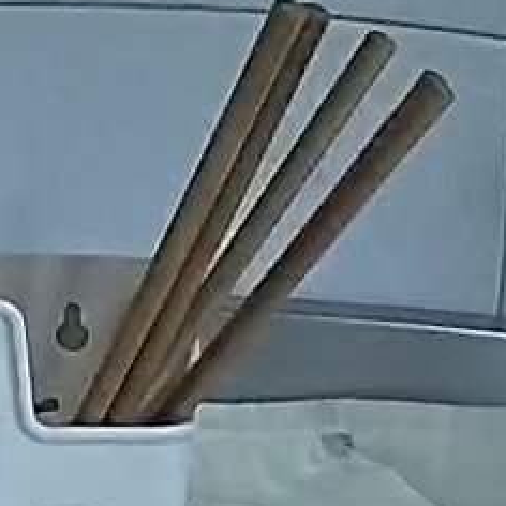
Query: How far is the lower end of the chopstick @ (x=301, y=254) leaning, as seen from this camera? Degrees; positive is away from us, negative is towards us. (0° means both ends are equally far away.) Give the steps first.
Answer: Ends: lower (x=156, y=431); upper (x=445, y=79)
Axis, upper to lower (right, down, forward): x=-0.58, y=0.73, z=0.37
Result: 21
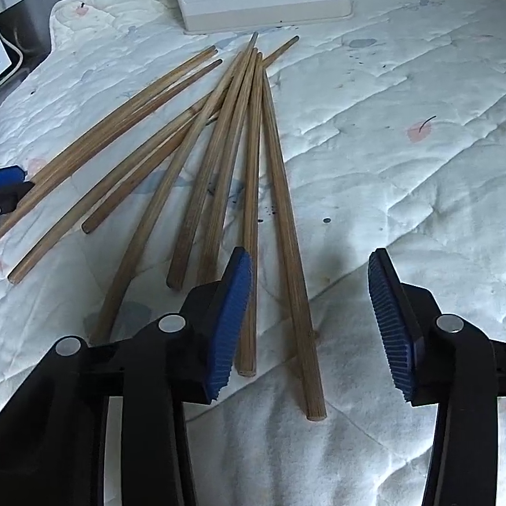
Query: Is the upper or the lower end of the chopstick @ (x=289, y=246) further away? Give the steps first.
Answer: Ends: lower (x=319, y=420); upper (x=263, y=69)
Axis, upper to lower (right, down, forward): x=0.06, y=0.83, z=-0.55
Result: the upper end
